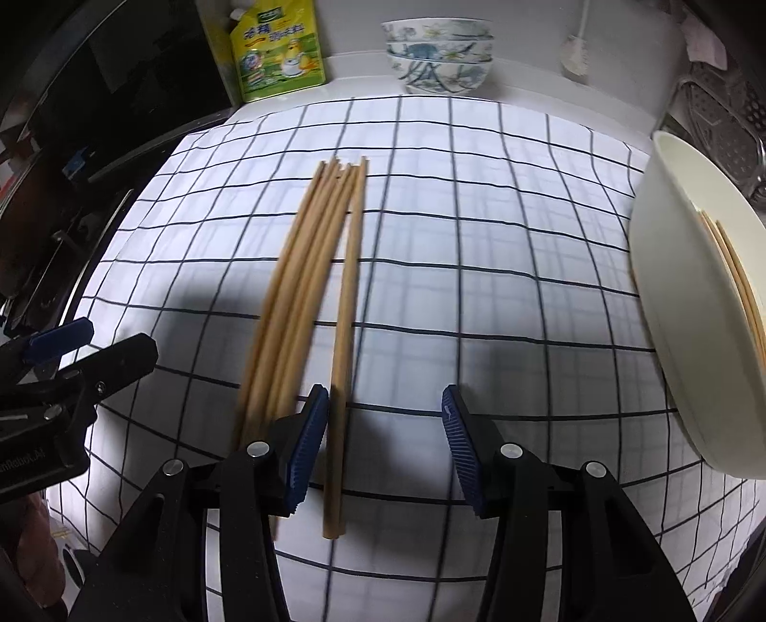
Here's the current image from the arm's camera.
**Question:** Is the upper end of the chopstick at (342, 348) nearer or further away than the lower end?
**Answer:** Further away

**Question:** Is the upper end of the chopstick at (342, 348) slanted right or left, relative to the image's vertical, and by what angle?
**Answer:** Right by 5 degrees

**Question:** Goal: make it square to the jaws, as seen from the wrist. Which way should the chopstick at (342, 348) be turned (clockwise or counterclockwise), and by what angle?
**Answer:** Turn it counterclockwise by 2 degrees

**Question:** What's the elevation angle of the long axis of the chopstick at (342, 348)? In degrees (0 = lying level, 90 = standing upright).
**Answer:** 0 degrees

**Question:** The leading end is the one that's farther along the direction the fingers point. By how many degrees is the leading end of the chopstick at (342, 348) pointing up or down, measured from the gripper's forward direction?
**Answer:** Up by 51 degrees

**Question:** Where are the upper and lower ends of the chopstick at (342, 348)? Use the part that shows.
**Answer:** (365, 157) and (332, 538)

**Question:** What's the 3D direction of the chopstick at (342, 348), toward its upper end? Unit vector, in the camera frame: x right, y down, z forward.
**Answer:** (0.03, -0.89, 0.46)

